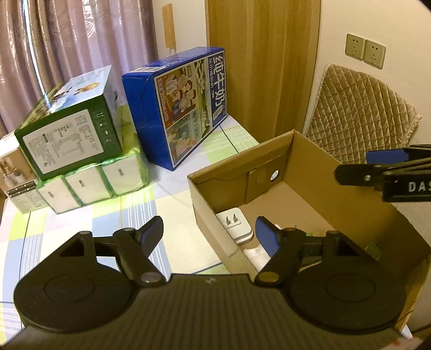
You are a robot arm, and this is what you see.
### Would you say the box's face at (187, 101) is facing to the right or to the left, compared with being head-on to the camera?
To the right

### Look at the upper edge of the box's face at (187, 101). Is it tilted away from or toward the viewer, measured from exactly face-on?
Toward the viewer

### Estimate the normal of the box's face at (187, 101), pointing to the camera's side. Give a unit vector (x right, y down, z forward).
[0.87, 0.31, -0.38]

